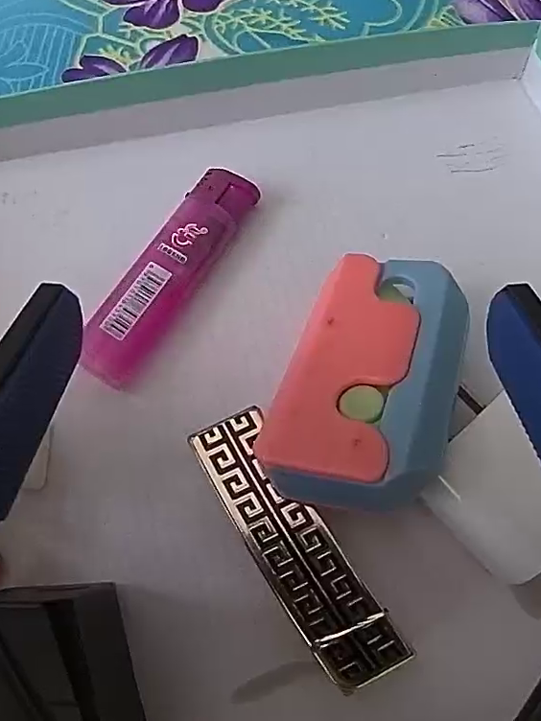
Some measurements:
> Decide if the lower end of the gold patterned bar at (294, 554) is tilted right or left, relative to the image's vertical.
Right.
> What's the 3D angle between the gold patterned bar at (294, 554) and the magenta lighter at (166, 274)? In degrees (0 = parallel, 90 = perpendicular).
63°.
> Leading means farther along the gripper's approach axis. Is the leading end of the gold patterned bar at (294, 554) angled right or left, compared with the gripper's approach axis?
Left.
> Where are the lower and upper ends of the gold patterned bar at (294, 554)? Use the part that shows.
(393, 669) and (202, 429)
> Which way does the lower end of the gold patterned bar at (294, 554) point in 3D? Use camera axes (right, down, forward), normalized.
x=0.57, y=0.77, z=-0.29
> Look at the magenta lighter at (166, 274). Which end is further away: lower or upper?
The upper end.
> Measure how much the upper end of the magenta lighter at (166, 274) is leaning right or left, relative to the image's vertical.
Right by 36°.
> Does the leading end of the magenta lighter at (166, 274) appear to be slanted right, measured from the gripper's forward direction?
Yes.
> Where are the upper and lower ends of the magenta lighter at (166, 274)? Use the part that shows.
(239, 173) and (93, 374)
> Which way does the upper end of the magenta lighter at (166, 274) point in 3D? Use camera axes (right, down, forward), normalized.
x=0.48, y=-0.83, z=0.27
